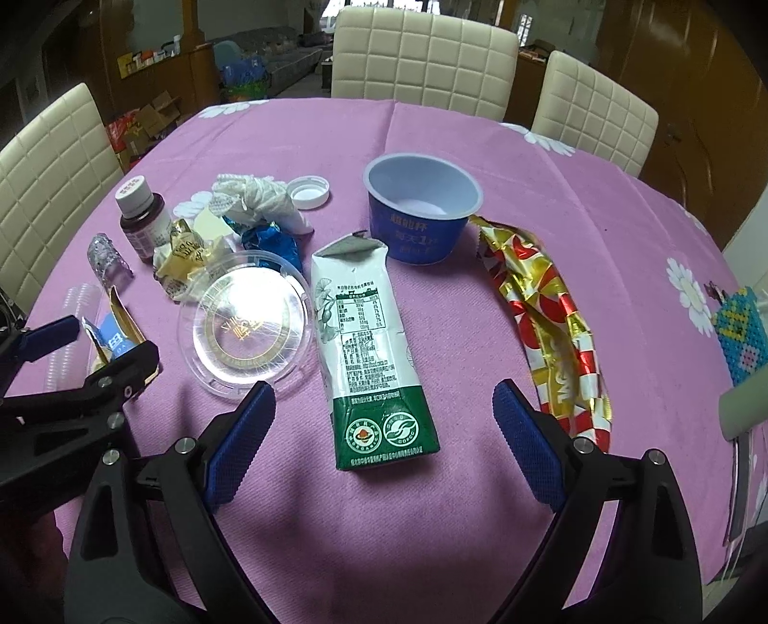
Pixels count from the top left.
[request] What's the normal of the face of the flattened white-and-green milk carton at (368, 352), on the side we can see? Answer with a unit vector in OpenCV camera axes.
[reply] [0.04, -0.50, -0.86]
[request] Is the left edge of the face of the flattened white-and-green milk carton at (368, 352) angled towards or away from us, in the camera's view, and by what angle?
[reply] 0°
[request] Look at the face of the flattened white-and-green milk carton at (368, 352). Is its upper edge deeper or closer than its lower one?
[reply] Deeper
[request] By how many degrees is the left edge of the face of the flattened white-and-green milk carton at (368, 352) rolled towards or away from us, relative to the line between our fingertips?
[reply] 2° towards us
